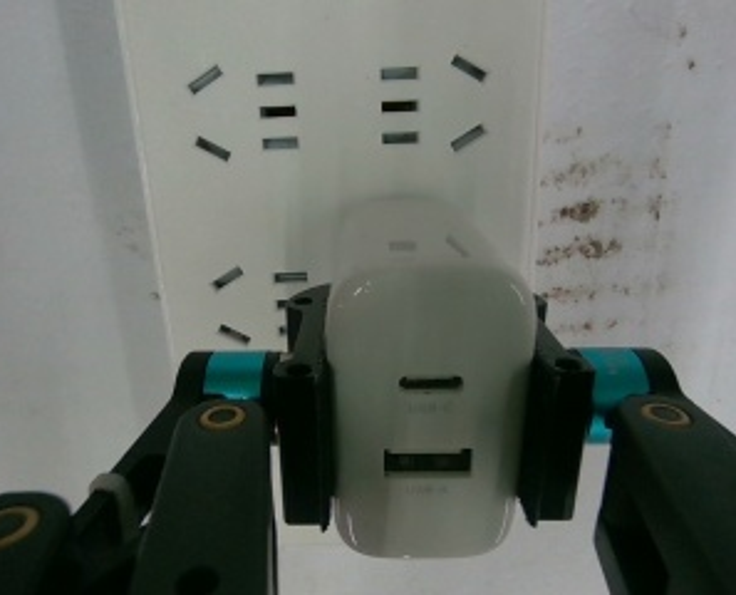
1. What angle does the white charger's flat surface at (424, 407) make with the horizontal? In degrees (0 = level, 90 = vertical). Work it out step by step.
Normal (right, down, forward): (0.03, 0.31, -0.95)
Up: (0.03, 0.30, -0.95)
Result: 1°
